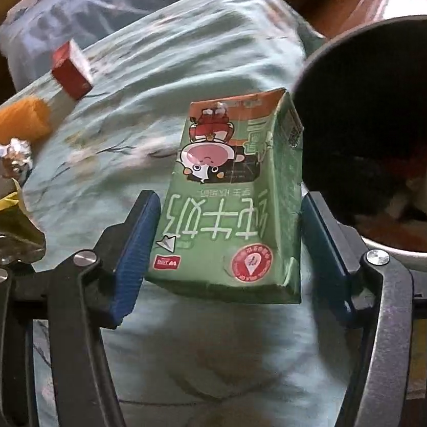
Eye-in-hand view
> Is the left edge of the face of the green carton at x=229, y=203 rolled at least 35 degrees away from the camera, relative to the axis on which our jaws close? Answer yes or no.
no
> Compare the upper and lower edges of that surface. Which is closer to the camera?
lower
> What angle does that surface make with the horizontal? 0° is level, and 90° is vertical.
5 degrees
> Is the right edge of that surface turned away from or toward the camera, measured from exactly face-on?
toward
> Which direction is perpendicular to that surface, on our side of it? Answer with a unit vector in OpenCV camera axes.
[-0.39, -0.39, -0.84]
